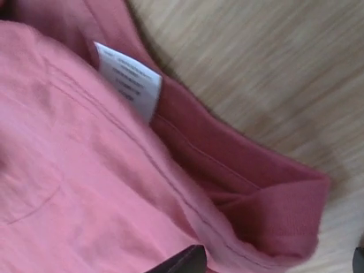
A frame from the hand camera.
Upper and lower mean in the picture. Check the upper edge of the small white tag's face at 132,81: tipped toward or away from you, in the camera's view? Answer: Toward me
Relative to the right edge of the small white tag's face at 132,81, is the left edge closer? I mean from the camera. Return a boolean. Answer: False
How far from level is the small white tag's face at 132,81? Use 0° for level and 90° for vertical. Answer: 9 deg
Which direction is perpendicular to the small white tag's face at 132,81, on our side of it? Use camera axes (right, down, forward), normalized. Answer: x=-0.51, y=0.30, z=-0.80
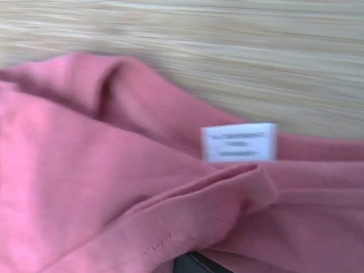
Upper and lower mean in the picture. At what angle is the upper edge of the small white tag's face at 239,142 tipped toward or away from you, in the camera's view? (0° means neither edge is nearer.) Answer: 5 deg away from me
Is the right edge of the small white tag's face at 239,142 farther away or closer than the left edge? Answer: Closer
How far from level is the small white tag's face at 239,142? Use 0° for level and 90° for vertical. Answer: 2 deg
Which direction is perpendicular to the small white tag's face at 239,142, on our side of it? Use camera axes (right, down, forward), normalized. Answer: x=-0.37, y=-0.09, z=-0.93
